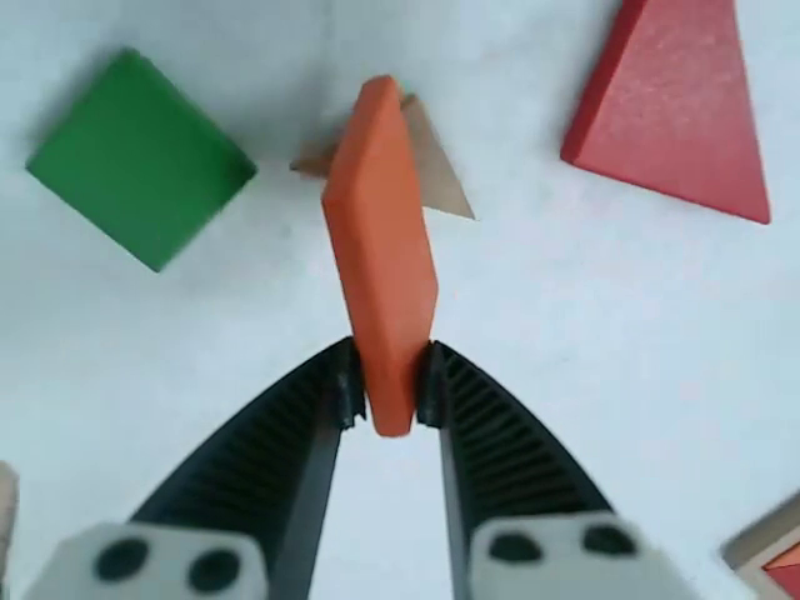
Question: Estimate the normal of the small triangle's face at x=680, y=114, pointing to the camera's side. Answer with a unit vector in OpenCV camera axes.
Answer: x=0.16, y=0.37, z=-0.92

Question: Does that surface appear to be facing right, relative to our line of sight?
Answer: yes

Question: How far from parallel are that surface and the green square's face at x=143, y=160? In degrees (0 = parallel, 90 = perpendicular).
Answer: 2°

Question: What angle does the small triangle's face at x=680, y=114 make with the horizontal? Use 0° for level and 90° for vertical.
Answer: 2°

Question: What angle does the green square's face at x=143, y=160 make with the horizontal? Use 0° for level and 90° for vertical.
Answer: 2°

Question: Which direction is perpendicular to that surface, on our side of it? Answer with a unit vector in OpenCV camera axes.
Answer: x=0.14, y=0.34, z=-0.93

